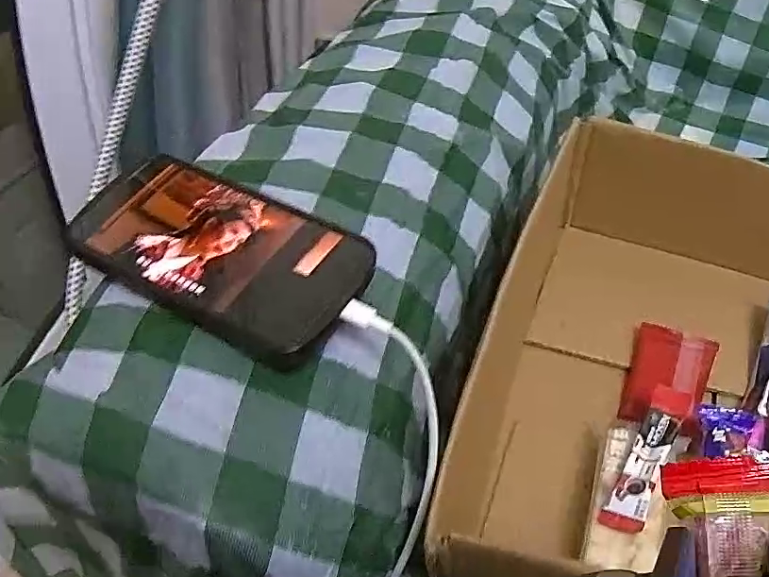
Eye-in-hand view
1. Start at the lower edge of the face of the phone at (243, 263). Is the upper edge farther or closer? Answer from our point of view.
Farther
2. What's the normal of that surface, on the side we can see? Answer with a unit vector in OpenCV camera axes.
(0.03, -0.70, -0.71)
